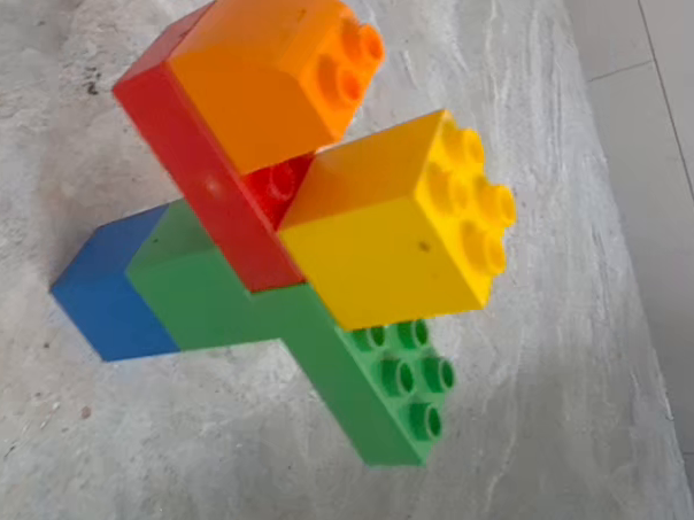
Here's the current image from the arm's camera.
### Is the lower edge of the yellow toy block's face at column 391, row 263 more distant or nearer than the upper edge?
More distant

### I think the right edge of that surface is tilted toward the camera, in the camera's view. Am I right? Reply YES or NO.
YES

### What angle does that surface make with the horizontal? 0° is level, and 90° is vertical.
88°

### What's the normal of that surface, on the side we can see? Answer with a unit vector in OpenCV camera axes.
x=-0.29, y=0.65, z=-0.70

